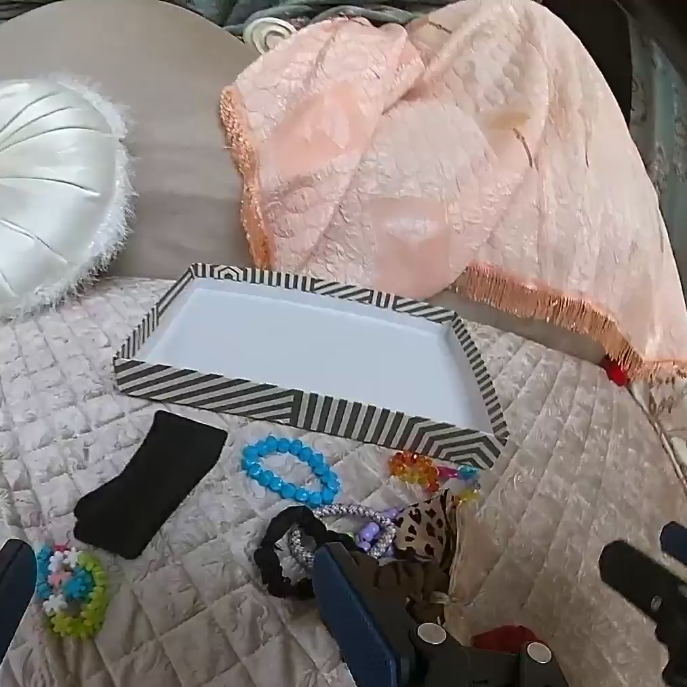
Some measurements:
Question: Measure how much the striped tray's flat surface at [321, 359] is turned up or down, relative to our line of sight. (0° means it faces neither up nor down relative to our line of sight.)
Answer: up by 57 degrees

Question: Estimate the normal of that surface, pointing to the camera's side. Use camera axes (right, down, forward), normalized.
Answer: (0.20, -0.85, -0.49)

